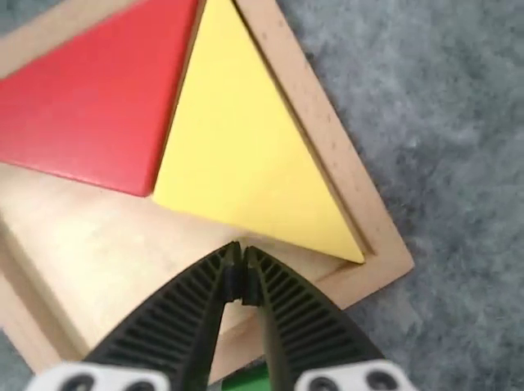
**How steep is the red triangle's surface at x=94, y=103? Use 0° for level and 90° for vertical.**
2 deg

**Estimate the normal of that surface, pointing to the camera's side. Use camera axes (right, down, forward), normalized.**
x=0.04, y=0.07, z=-1.00

